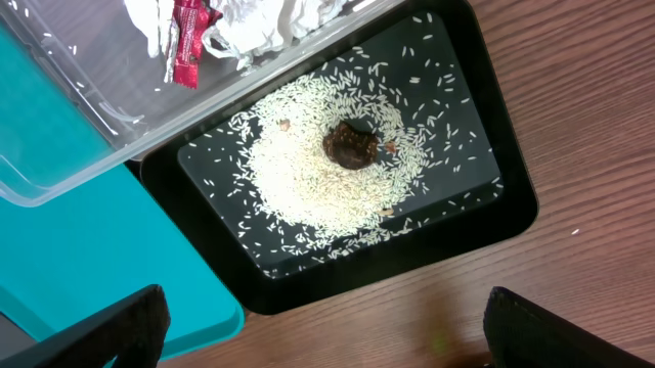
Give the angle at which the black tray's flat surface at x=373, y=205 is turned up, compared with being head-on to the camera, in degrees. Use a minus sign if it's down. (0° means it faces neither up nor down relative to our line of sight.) -30
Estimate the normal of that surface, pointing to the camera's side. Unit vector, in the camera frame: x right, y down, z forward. [-0.11, 0.45, -0.89]
